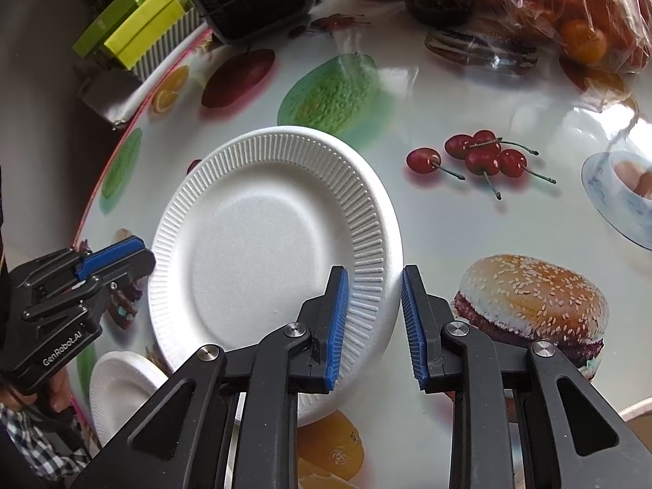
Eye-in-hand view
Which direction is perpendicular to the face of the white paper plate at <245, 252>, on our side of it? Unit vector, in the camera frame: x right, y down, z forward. (-0.33, -0.23, -0.91)
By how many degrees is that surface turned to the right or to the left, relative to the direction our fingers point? left by 14 deg
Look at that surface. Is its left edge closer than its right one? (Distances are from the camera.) no
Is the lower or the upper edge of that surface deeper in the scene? upper
